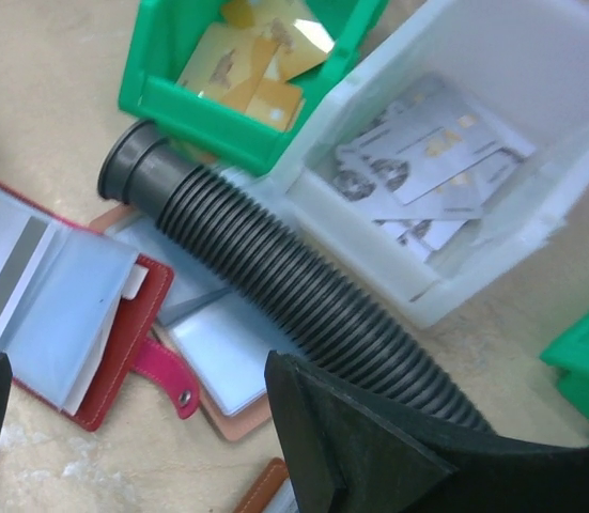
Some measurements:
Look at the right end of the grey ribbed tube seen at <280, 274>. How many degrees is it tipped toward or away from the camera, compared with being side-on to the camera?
Toward the camera by 2°.
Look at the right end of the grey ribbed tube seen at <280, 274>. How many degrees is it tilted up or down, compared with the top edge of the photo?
Down by 39°.
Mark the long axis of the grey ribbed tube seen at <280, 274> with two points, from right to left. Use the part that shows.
<481, 439> and <117, 142>
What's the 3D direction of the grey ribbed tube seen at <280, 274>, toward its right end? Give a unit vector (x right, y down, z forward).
[0.77, 0.64, -0.03]
